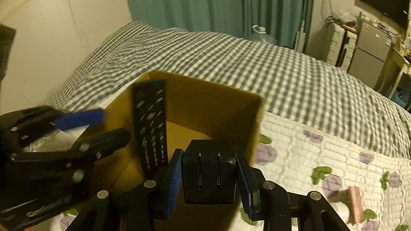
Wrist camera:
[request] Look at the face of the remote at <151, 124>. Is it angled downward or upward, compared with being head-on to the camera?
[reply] Downward.
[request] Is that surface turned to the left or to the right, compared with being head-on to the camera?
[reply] To the right.
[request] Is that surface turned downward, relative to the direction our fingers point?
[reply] Yep.
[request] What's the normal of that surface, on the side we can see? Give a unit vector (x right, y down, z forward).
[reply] x=0.66, y=0.41, z=-0.63
